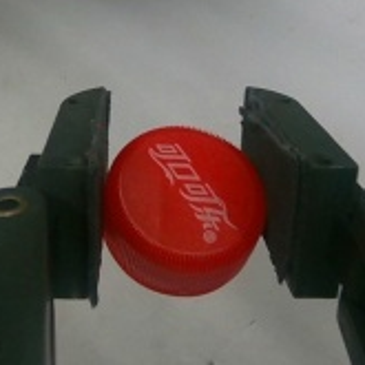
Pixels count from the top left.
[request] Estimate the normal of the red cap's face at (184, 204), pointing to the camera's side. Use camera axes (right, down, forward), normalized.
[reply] [0.13, -0.48, -0.87]
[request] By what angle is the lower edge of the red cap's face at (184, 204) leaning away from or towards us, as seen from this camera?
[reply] 26° towards us.
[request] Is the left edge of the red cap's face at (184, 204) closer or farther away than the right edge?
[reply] Closer.
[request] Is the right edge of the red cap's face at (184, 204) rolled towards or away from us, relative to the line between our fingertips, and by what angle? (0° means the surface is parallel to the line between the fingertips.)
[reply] 3° away from us.
